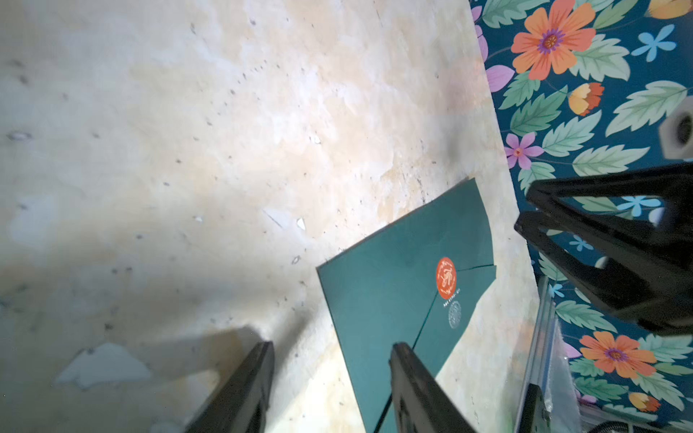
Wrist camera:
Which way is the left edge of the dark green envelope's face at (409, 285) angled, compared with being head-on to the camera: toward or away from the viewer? Toward the viewer.
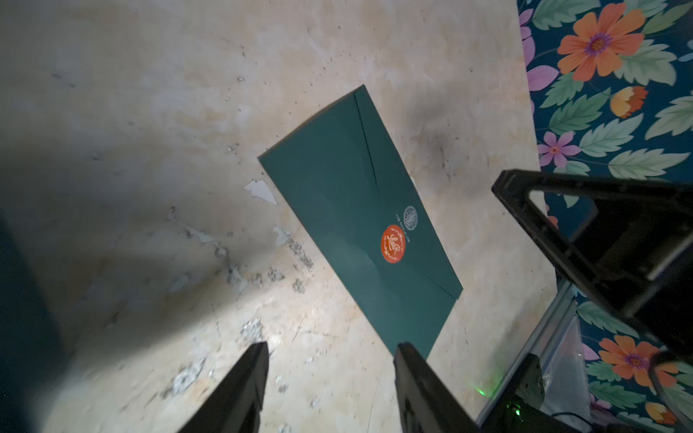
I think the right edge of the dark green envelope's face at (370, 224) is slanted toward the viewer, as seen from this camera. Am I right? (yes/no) No.
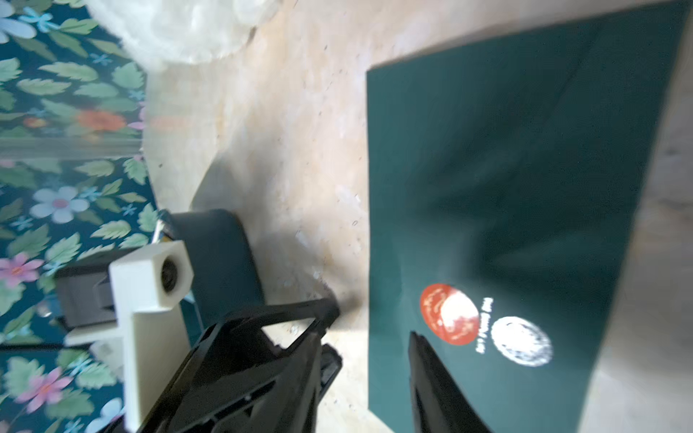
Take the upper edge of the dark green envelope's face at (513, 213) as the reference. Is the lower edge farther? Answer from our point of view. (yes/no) Yes.
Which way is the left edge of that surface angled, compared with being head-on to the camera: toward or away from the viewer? Away from the viewer.
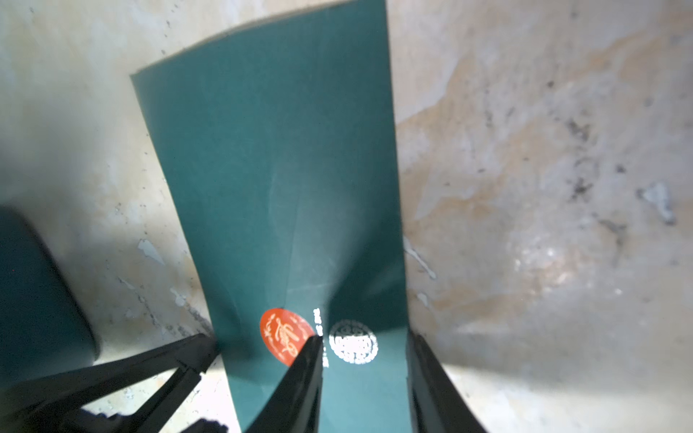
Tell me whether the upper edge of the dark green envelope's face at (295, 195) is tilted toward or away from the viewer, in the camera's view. Toward the viewer.
